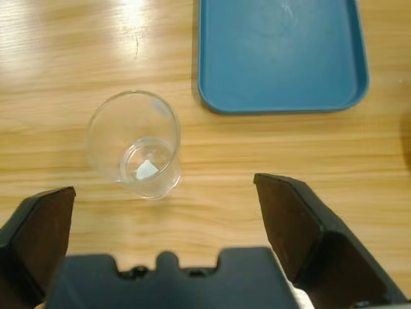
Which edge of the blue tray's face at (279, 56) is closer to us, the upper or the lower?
lower
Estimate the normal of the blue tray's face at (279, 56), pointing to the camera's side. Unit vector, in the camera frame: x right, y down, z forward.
x=0.03, y=-0.34, z=-0.94
